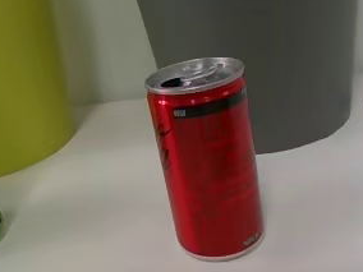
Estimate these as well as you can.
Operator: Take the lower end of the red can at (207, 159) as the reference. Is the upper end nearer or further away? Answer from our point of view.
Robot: Nearer
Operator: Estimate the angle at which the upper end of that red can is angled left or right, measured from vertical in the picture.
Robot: Left by 9 degrees
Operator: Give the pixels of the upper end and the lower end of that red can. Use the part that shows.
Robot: (191, 60) and (224, 258)
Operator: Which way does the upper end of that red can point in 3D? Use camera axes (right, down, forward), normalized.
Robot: x=-0.17, y=-0.91, z=-0.37
